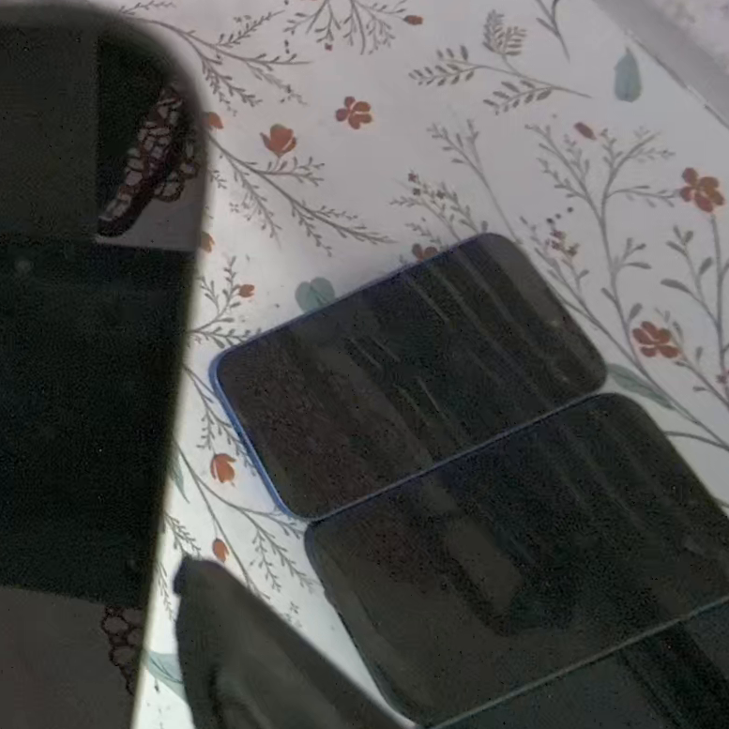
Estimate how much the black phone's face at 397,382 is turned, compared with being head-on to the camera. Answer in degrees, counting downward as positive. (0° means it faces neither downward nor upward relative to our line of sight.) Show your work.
Normal (right, down, forward): [0.48, -0.15, -0.86]
Result: -9
